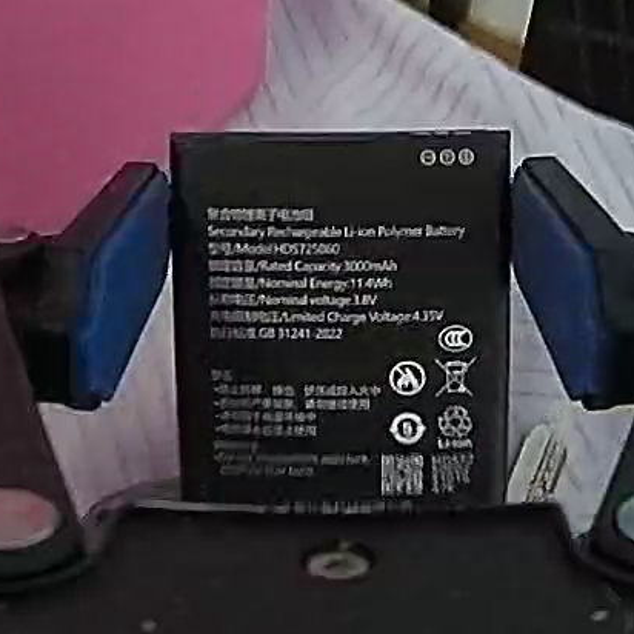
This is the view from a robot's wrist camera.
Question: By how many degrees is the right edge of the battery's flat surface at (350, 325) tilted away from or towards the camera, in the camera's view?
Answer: 1 degree towards the camera

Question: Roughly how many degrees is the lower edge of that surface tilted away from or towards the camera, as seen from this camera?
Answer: 2 degrees away from the camera

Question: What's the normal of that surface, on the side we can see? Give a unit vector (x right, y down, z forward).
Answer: x=-0.04, y=0.02, z=-1.00

